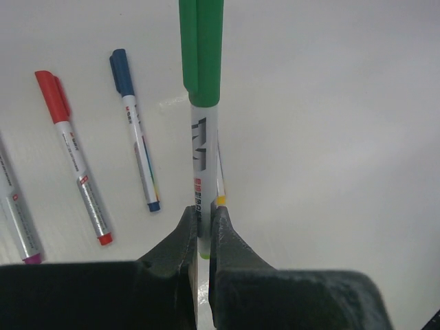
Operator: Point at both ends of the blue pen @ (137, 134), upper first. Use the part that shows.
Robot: (116, 49) and (156, 211)
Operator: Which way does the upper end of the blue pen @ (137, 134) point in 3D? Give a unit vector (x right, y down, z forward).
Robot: x=-0.26, y=-0.96, z=0.06
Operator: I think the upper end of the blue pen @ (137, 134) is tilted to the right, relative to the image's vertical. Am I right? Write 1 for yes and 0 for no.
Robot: 0
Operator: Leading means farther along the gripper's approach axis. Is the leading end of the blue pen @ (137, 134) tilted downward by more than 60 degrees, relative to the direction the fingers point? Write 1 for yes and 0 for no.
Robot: 0
